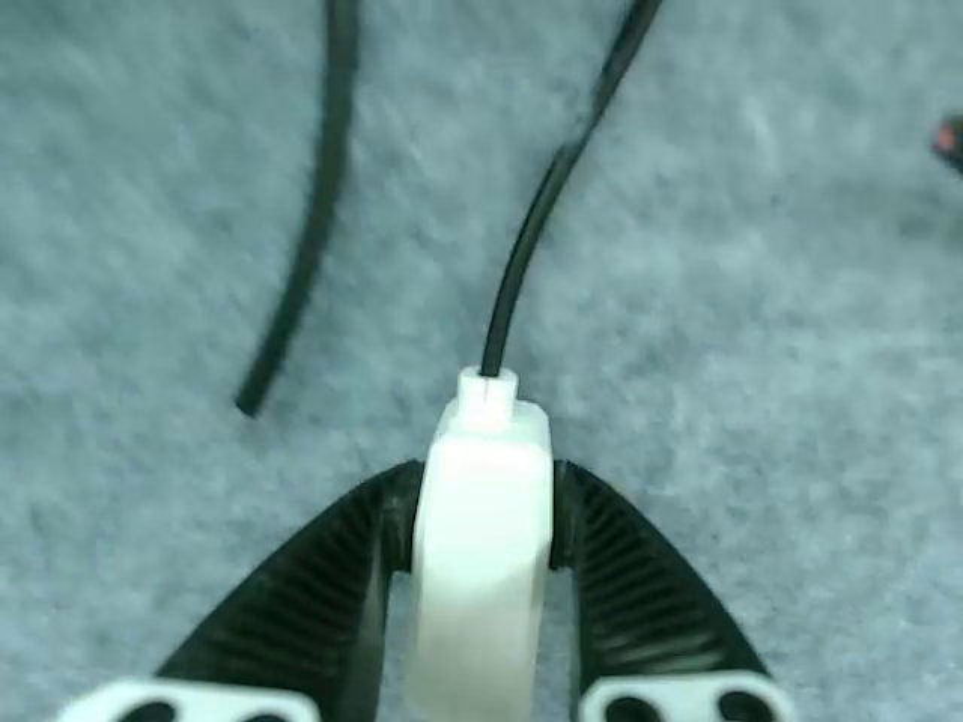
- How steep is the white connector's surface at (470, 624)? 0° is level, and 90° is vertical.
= 15°.
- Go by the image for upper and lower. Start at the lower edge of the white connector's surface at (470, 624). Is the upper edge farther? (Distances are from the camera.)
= No.
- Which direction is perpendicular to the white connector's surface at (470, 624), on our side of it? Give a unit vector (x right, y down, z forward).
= [-0.08, 0.13, -0.99]
